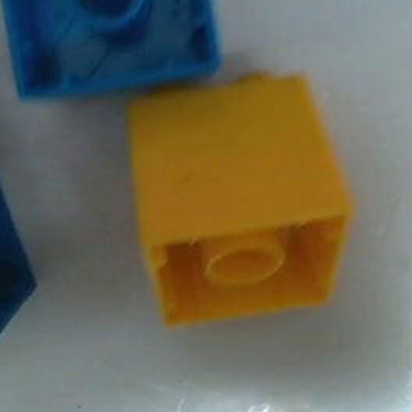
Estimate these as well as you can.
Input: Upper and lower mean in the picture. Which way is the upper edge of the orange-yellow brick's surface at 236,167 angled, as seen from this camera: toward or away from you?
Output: away
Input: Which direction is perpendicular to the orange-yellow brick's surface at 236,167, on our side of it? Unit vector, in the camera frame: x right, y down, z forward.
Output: (-0.10, -0.55, -0.83)
